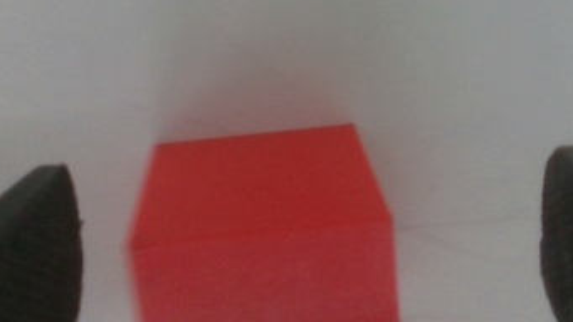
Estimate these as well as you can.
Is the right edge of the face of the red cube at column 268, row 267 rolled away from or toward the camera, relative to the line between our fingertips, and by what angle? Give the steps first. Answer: Normal (right, down, forward): (0.05, 0.33, -0.94)
Line between the fingertips: (1.00, -0.04, -0.03)
Result: Away from the camera by 4 deg.
